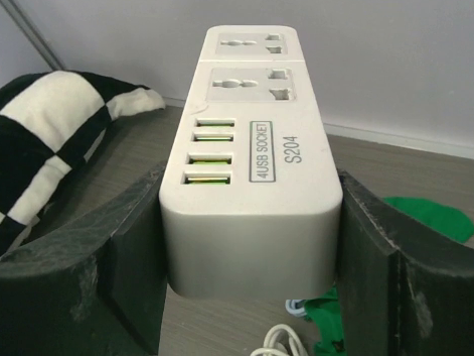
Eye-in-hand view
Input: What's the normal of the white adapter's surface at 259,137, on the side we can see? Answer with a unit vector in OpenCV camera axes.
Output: x=-0.04, y=-0.79, z=-0.61
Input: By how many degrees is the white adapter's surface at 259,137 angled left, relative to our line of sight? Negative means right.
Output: 1
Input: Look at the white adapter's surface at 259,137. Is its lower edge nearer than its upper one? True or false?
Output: true
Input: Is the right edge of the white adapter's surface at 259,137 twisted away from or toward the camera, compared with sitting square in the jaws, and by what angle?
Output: 0°
